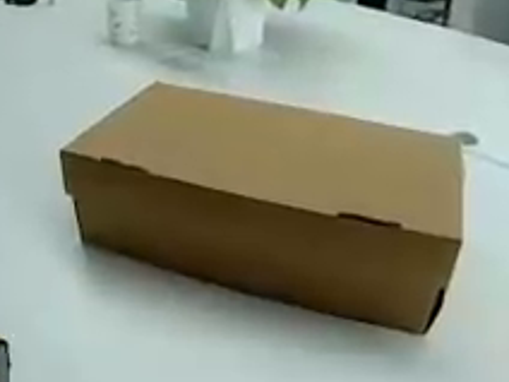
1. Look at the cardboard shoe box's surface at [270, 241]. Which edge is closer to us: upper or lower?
upper
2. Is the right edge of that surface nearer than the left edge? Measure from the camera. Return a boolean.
true
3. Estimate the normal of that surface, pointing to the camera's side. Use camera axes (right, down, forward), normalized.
[-0.34, 0.53, -0.77]
